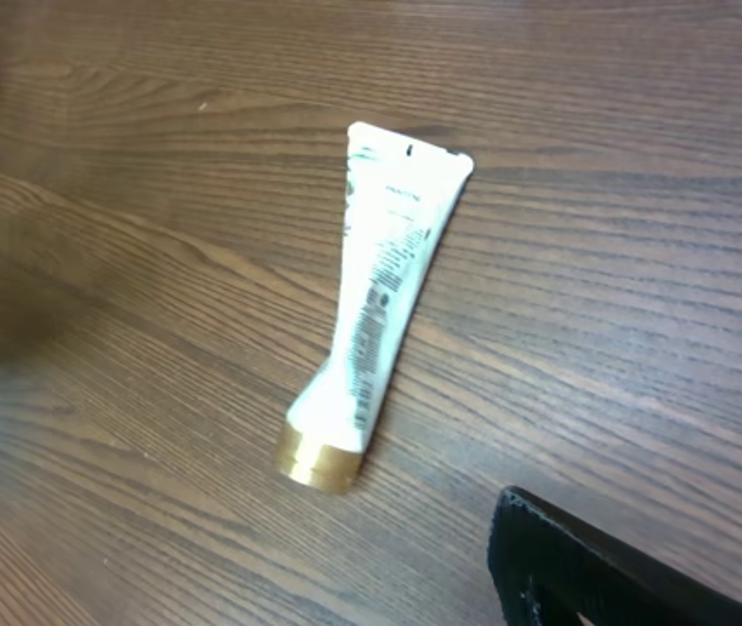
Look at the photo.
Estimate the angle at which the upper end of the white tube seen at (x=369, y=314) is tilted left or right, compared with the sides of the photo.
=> 17° right
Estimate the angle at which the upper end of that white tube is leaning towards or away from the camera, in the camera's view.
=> 10° away from the camera
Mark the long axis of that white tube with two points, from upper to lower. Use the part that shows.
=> (x=422, y=134) and (x=317, y=487)
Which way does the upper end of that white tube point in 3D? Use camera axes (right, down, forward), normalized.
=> [0.27, -0.95, 0.16]
